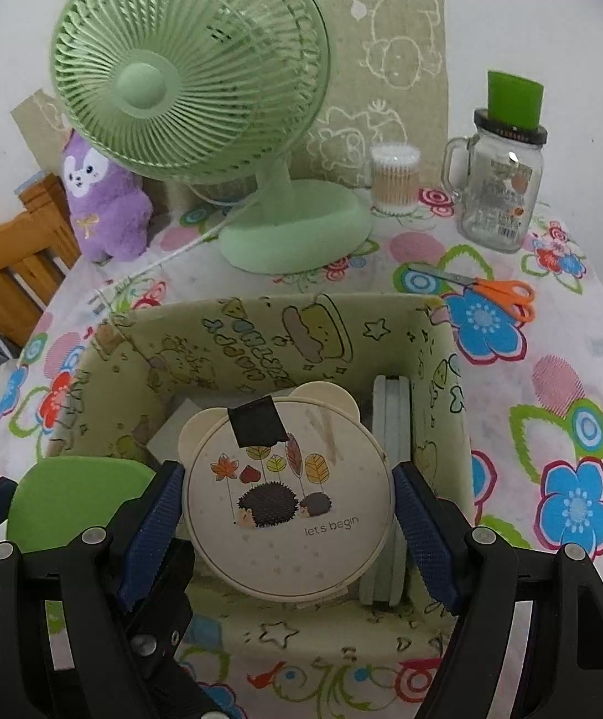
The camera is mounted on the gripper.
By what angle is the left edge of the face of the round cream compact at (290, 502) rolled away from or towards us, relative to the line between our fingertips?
Towards us by 1°
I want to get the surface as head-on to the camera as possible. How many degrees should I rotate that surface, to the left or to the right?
Turn it to the left by 1°
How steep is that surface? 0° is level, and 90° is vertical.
12°
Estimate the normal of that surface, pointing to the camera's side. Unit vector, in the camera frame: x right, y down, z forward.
x=0.05, y=-0.53, z=-0.85
